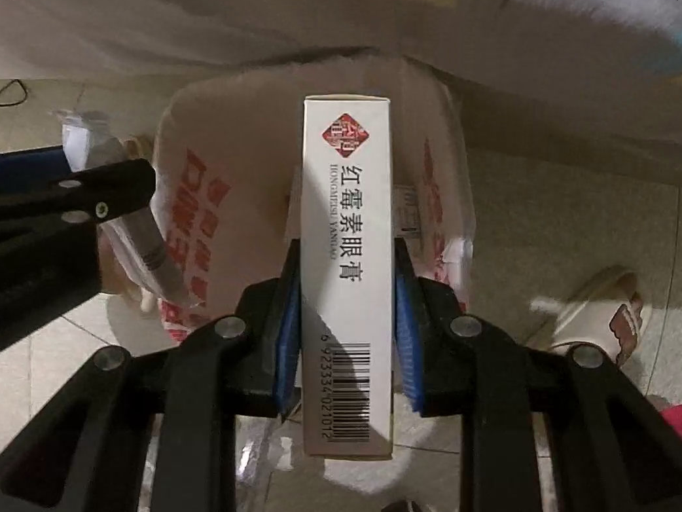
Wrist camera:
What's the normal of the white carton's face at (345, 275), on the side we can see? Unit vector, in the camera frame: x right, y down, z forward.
[-0.02, 0.00, -1.00]
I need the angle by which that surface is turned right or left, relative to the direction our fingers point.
0°
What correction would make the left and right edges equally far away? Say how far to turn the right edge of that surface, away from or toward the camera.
Turn it away from the camera by 1°
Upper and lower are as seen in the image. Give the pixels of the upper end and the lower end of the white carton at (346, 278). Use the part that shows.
(347, 95) and (346, 458)
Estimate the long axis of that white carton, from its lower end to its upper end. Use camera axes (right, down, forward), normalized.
[0.00, -1.00, 0.00]
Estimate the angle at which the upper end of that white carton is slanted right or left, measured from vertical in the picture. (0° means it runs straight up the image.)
0°
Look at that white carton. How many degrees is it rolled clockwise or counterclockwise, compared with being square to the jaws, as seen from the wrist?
0°
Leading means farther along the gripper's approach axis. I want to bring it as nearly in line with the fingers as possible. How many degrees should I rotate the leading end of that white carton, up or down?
Turn it down by 61°
